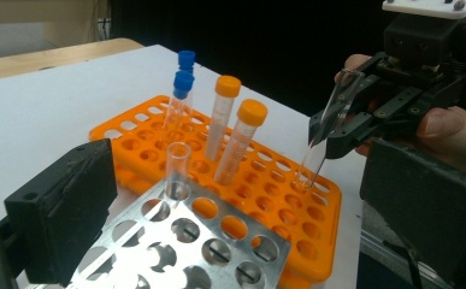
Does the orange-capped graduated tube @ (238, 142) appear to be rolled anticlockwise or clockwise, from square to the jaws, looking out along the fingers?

Clockwise.

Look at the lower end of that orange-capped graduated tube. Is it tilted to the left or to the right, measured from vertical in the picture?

Left.

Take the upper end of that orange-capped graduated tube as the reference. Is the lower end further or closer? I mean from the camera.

Further.

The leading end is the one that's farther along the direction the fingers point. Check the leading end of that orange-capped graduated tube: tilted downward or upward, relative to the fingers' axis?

Down.

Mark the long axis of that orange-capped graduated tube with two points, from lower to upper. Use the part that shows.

(220, 183) and (257, 101)

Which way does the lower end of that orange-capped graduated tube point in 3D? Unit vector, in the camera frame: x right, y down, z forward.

[-0.30, 0.70, 0.65]

